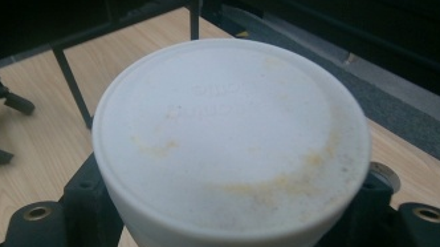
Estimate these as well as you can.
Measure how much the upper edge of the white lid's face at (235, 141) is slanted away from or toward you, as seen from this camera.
Away by 38°.
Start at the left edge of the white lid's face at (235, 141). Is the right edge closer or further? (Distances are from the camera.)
Further.
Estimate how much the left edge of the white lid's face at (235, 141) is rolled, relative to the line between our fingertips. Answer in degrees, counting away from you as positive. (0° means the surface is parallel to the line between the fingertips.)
1
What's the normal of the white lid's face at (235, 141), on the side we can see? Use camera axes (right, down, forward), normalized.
(0.08, -0.66, -0.74)
